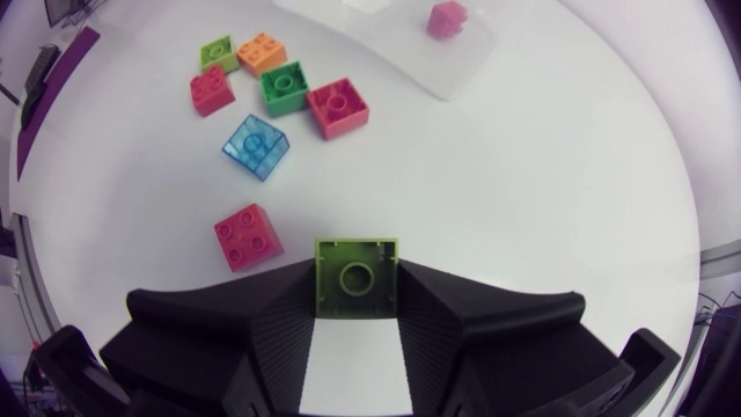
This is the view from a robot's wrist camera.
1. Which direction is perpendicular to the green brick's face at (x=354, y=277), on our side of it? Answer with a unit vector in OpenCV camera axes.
x=0.05, y=-0.10, z=-0.99
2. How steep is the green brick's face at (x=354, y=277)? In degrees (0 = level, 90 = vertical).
7 degrees
